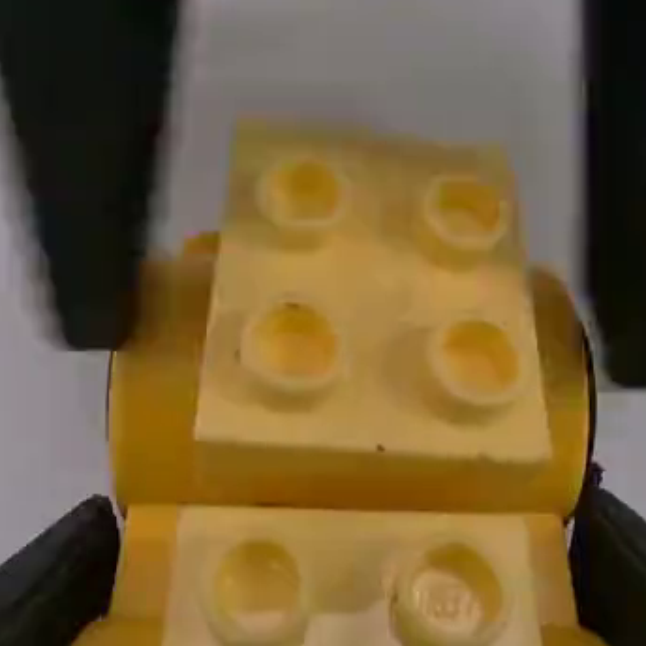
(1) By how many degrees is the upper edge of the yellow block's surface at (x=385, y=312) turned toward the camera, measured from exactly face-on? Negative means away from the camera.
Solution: -28
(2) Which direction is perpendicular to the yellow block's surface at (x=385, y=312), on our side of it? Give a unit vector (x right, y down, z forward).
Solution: [0.00, -0.45, -0.89]
